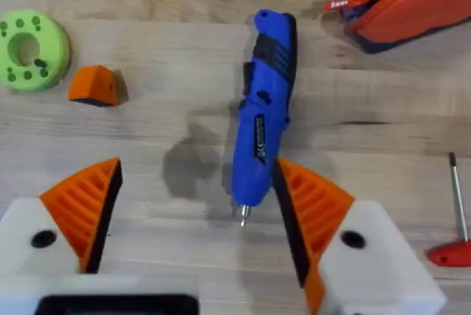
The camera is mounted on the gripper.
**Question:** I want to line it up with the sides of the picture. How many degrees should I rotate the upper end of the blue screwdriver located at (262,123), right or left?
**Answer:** Turn it left by 11°.

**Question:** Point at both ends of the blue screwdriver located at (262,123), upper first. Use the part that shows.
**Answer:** (283,11) and (242,226)

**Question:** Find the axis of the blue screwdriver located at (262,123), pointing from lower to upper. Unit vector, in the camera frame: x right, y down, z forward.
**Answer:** [0.18, -0.98, -0.03]

